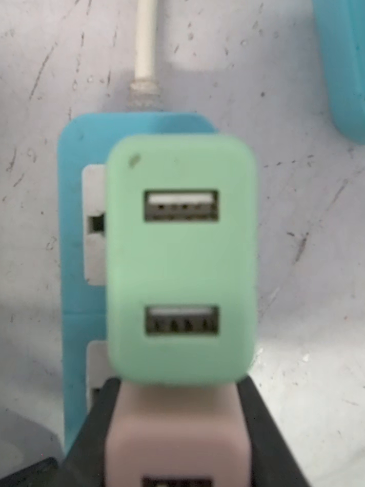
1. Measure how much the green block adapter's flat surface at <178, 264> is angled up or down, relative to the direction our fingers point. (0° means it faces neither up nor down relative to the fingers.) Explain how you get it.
Normal (right, down, forward): (0.01, 0.18, -0.98)
Fingers: (-0.03, -0.56, 0.83)
Result: up by 23°
